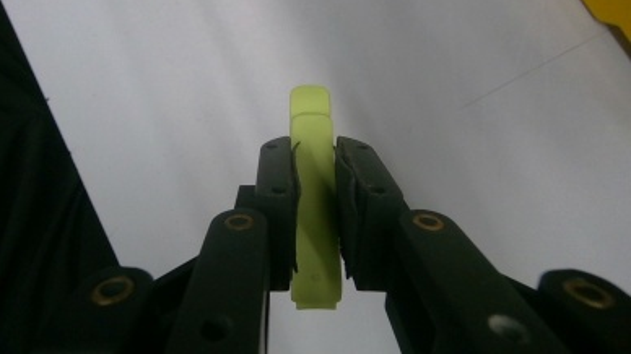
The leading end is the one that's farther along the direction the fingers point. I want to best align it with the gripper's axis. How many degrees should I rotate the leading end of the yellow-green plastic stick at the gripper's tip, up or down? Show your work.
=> Ends: upper (309, 86); lower (322, 307)
Axis, lower to upper (right, down, forward): (-0.05, -0.96, 0.29)
Fingers: (-0.08, -0.36, 0.93)
Result: turn it 52 degrees down
